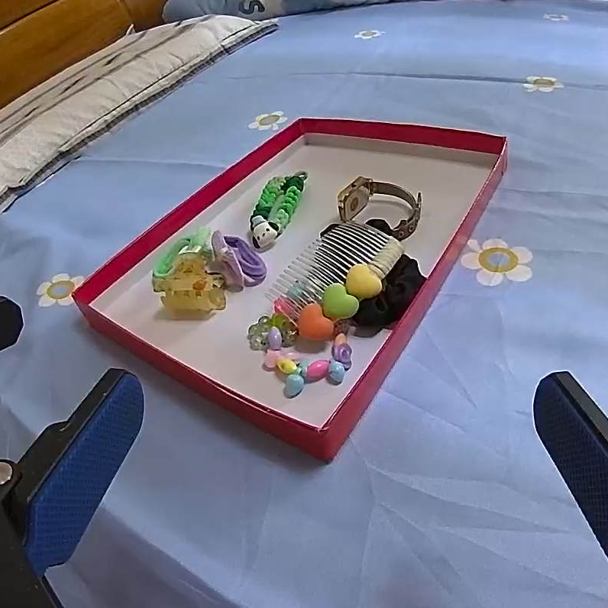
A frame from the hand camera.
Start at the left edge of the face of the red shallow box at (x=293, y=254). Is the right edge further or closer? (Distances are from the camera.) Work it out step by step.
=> Normal (right, down, forward): (-0.22, -0.70, -0.68)
Result: closer
